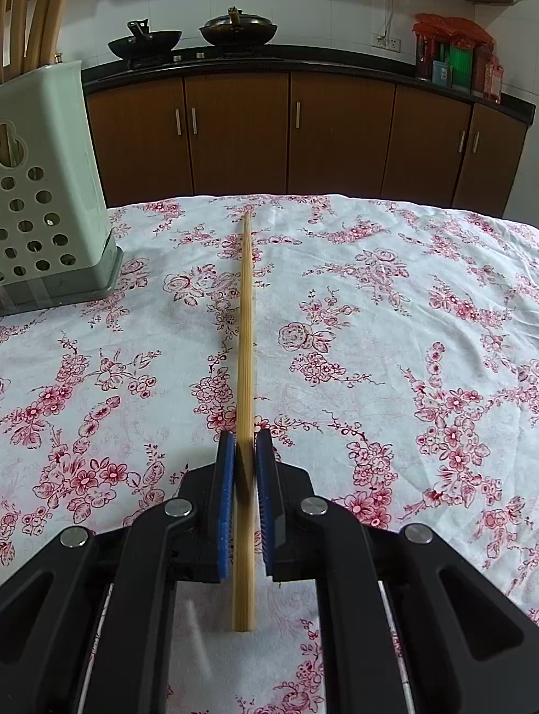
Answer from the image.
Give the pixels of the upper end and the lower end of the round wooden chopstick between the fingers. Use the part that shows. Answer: (247, 210) and (244, 631)
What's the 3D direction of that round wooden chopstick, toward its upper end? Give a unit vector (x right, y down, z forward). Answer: x=-0.04, y=-0.75, z=0.66
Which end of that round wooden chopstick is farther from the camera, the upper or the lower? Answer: upper
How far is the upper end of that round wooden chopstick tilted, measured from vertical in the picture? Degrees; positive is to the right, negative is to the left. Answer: 0
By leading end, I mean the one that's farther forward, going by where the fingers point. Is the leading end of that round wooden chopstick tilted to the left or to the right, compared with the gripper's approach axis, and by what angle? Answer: 0°
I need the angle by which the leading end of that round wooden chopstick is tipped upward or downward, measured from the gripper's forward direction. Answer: up by 34°
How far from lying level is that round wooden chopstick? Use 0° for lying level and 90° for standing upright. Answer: 1°
